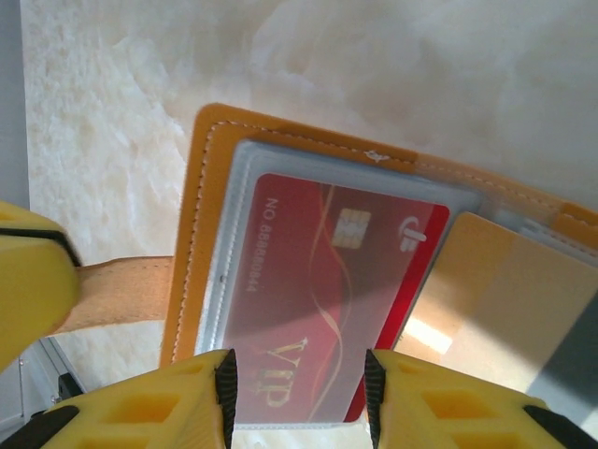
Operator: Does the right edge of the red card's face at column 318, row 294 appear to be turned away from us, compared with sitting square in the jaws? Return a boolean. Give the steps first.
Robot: Normal (right, down, forward): x=0.22, y=0.41, z=-0.89
Line between the fingertips: x=1.00, y=0.00, z=0.00
Result: True
